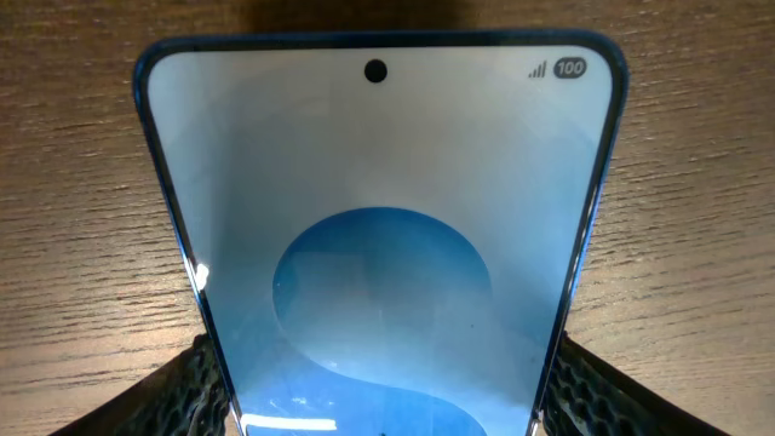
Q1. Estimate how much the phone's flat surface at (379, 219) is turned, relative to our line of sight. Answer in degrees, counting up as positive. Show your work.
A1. Normal (right, down, forward): [-0.02, 0.43, -0.90]
Result: -26

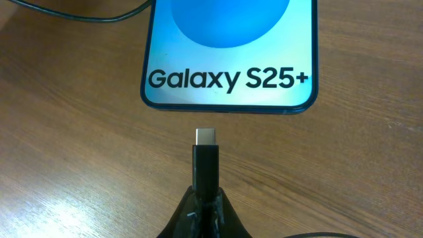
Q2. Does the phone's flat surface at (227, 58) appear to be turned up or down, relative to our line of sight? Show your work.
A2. Normal (right, down, forward): [-0.21, -0.20, -0.96]
Result: up

